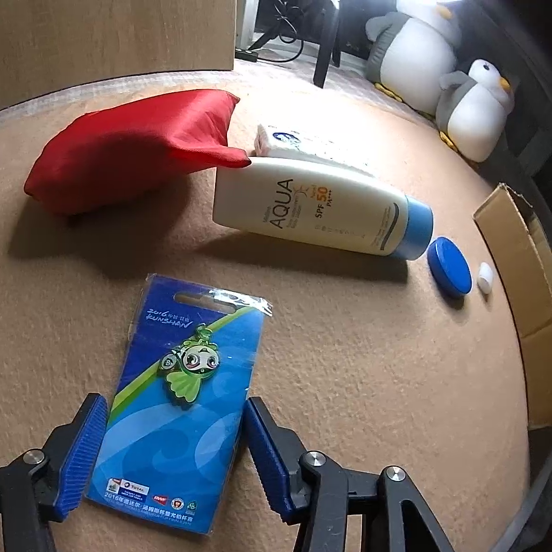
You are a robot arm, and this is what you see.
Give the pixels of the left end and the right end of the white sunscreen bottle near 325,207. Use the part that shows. 214,193 and 431,236
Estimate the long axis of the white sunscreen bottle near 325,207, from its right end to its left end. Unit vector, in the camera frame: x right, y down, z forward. x=-0.96, y=-0.08, z=-0.27
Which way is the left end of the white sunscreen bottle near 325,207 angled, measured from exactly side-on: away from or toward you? toward me
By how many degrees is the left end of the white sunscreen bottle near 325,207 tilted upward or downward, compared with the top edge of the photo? upward by 11 deg
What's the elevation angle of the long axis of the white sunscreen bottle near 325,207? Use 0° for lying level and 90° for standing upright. 2 deg
